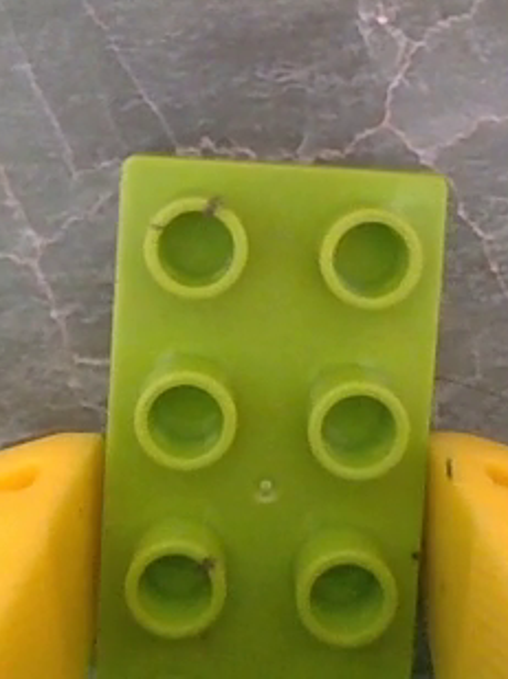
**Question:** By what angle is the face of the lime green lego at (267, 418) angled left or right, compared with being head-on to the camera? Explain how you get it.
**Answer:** Normal (right, down, forward): [-0.01, 0.22, -0.97]
Result: 0 degrees

